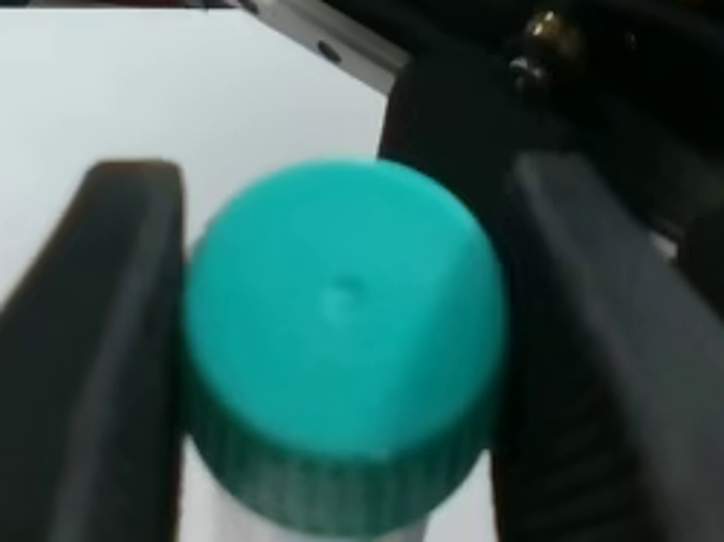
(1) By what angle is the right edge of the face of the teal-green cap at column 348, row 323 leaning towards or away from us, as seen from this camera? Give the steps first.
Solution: Normal (right, down, forward): x=0.08, y=-0.60, z=-0.80
Result: Away by 5°
